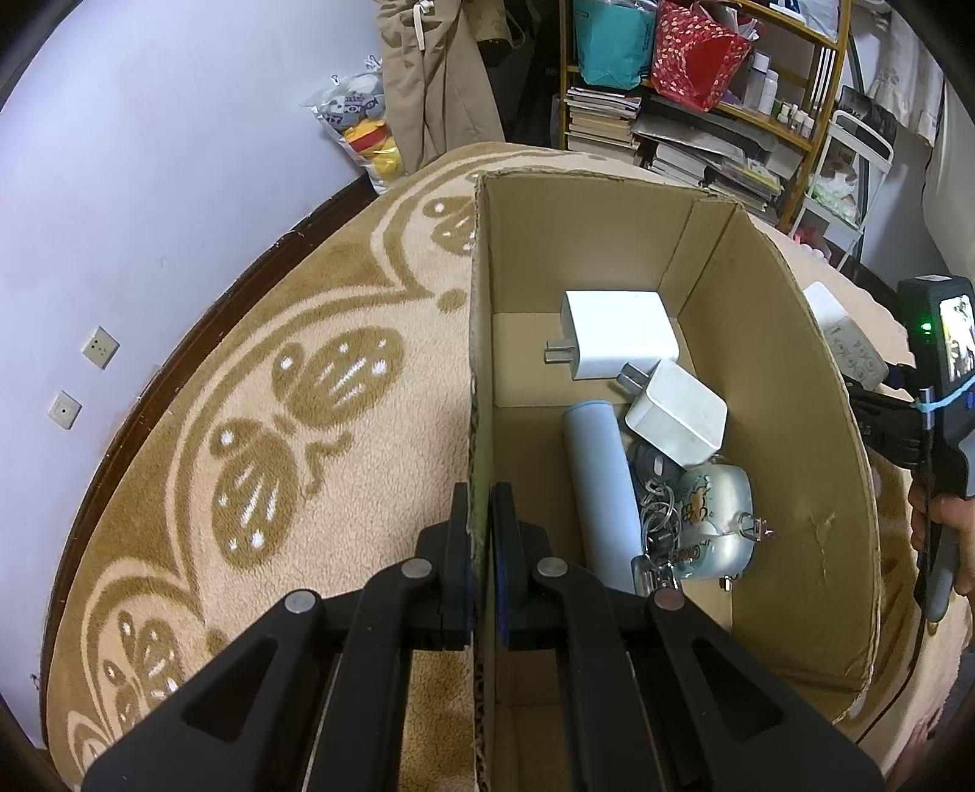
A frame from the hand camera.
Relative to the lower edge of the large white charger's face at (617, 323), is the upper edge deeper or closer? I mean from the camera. deeper
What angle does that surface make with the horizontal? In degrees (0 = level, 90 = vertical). 4 deg
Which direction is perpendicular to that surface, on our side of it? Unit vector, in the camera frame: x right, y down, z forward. x=-0.05, y=-0.44, z=-0.90
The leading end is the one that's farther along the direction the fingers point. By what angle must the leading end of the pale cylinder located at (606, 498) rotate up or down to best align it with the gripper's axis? turn it 46 deg down
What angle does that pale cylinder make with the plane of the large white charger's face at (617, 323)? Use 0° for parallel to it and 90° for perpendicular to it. 2 deg
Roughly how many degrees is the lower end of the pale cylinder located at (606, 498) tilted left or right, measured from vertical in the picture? 9 deg right
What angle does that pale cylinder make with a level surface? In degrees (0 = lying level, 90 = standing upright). 1 deg
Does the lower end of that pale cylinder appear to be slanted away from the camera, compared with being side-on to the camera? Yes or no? no
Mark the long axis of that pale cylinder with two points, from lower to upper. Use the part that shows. (620, 596) and (587, 401)
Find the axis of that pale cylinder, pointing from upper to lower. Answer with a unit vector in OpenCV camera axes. x=0.08, y=0.87, z=-0.48
